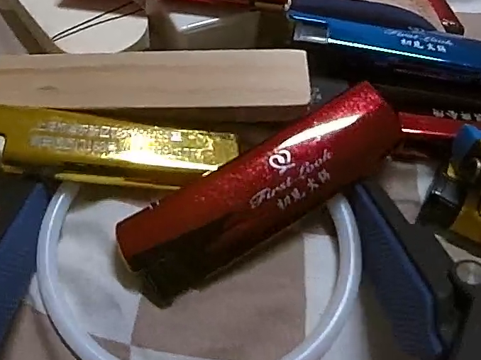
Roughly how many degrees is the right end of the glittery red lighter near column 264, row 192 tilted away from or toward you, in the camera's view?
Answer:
12 degrees away from me
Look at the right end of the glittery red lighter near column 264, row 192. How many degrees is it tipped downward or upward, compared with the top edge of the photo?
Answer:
34 degrees upward
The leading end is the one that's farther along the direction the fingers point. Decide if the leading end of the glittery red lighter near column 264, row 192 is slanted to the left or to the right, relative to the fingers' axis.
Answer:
to the right
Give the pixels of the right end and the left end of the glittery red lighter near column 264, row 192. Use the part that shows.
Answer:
column 389, row 101 and column 132, row 272
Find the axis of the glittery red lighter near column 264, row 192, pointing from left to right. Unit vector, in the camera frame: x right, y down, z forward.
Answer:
(0.83, -0.54, 0.15)
